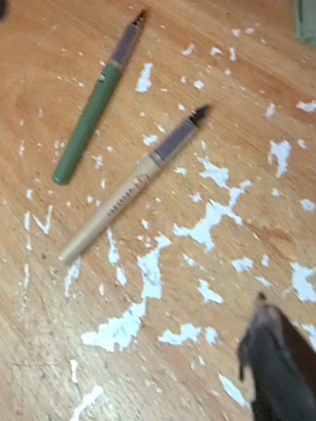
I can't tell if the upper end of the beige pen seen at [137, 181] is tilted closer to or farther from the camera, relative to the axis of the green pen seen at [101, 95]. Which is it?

closer

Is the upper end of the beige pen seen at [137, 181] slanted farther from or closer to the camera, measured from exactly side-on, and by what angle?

7° closer

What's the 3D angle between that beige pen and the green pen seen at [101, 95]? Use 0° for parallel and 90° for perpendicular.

21°

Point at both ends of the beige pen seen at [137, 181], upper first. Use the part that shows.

[209, 106] and [62, 261]

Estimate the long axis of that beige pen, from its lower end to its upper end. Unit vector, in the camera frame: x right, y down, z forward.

x=0.72, y=-0.68, z=-0.12

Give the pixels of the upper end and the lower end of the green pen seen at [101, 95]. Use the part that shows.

[143, 9] and [57, 184]

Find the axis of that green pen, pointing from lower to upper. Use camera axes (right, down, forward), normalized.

x=0.45, y=-0.89, z=0.01

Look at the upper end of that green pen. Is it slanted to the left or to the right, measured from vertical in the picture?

right

